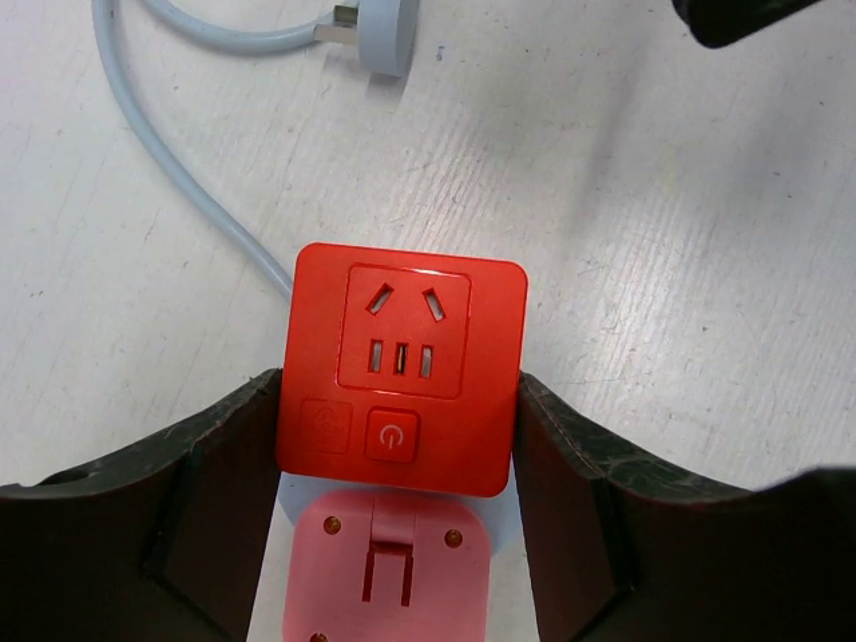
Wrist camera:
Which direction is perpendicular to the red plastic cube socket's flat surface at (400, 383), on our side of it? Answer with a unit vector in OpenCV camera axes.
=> (-0.03, -0.07, -1.00)
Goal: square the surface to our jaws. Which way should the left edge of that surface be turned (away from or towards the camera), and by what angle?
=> turn it 2° towards the camera
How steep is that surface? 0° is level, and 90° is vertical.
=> 1°
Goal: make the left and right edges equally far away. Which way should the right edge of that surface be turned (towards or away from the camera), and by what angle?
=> turn it 5° away from the camera
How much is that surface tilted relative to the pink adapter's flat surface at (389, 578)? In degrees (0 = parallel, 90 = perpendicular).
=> 8°
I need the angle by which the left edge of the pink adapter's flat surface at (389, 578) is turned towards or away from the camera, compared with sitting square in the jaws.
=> 1° away from the camera
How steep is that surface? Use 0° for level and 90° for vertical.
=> 9°
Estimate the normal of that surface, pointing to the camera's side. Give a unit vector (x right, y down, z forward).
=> (0.00, -0.20, -0.98)
